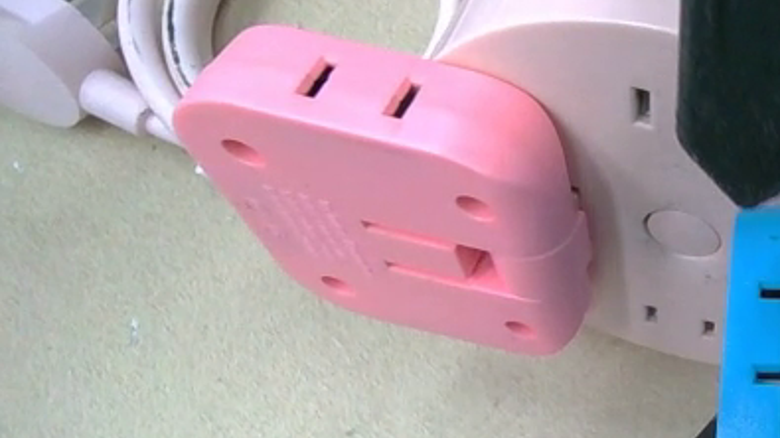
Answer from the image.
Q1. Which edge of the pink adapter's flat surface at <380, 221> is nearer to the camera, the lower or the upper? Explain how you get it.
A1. Normal (right, down, forward): x=-0.45, y=0.73, z=-0.51
Result: Upper

